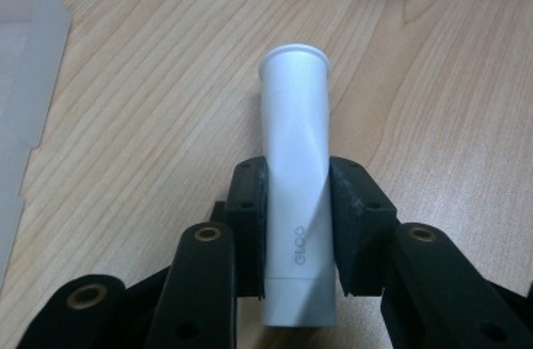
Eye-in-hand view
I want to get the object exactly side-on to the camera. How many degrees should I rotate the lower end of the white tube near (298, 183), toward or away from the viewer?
turn it away from the viewer by 18 deg
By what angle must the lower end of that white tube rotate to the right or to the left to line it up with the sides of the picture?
turn it to the left by 2 deg
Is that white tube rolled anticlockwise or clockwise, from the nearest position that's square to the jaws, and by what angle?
anticlockwise by 1 deg
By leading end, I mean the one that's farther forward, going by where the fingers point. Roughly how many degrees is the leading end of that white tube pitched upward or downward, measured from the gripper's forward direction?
upward by 55 deg
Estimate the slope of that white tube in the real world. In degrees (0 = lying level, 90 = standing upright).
7 deg
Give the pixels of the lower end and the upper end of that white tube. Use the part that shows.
(302, 326) and (293, 44)
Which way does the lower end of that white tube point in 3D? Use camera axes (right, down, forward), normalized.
(0.00, 0.96, -0.29)
